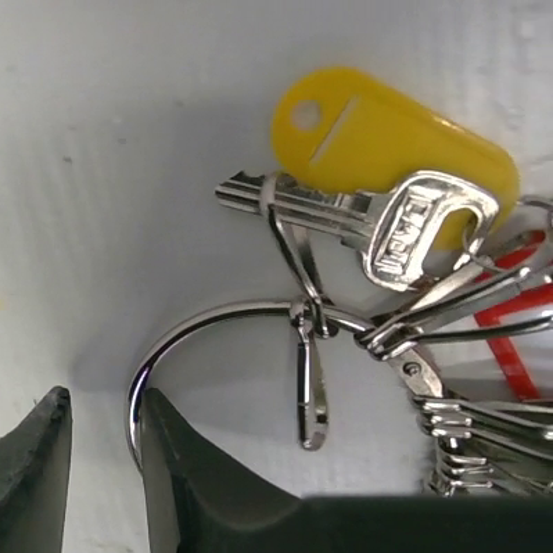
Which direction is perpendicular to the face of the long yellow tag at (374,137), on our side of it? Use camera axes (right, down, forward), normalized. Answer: (-0.10, 0.33, -0.94)
